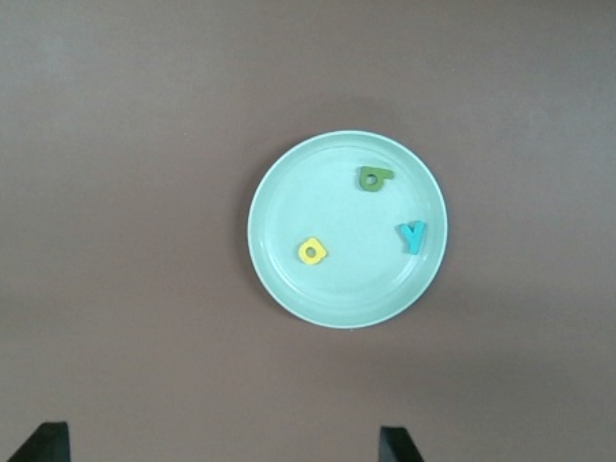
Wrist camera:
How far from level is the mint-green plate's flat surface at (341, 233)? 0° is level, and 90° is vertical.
1°
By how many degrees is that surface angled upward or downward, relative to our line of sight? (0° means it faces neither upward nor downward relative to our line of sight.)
Down by 9°
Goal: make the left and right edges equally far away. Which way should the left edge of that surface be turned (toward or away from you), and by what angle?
Turn it away from me by 7°
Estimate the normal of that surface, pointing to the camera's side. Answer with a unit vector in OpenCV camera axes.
x=0.07, y=0.16, z=-0.99
